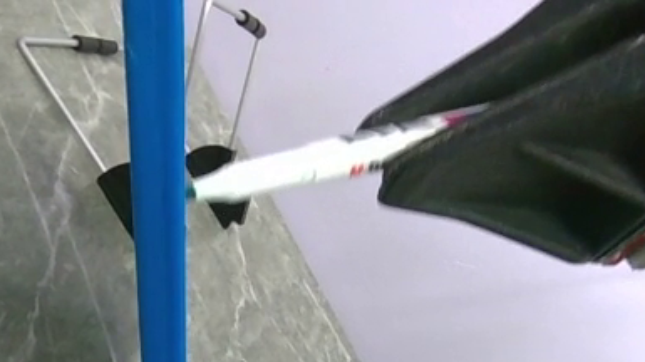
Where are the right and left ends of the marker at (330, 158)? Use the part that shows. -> (489, 112) and (187, 200)
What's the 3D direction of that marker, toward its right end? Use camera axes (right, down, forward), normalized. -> x=0.89, y=-0.23, z=0.40
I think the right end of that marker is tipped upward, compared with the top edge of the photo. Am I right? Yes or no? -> Yes.
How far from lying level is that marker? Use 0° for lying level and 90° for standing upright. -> 50 deg.
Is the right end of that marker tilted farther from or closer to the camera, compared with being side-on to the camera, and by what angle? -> 26 deg farther from the camera.
